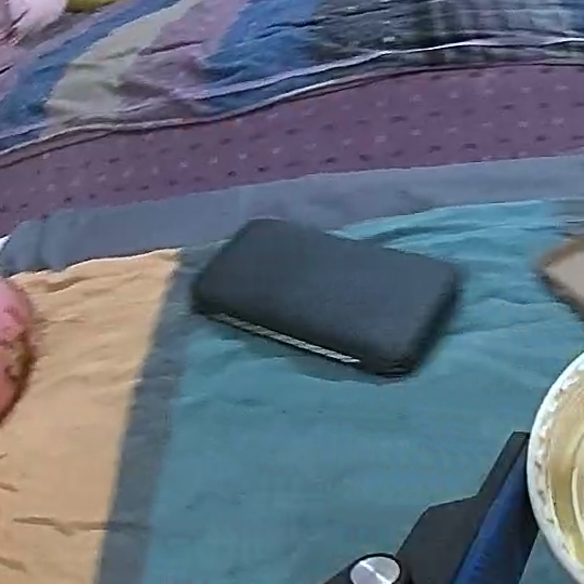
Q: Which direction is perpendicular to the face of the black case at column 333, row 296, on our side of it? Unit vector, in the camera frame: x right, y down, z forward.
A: [-0.23, -0.72, -0.66]
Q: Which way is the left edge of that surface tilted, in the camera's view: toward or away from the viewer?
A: away
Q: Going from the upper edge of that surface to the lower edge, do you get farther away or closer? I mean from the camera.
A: closer
